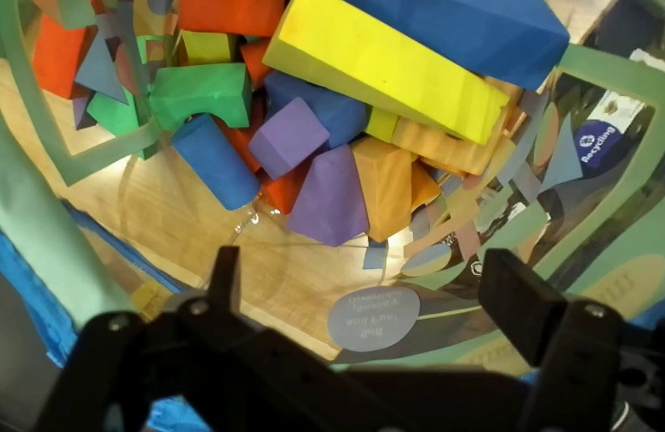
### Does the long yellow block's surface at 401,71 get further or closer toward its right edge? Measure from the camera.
Further.

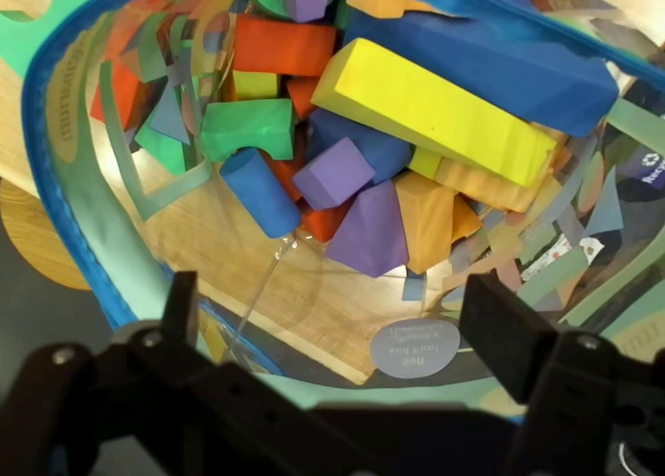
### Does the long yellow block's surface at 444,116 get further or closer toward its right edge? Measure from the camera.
Further.

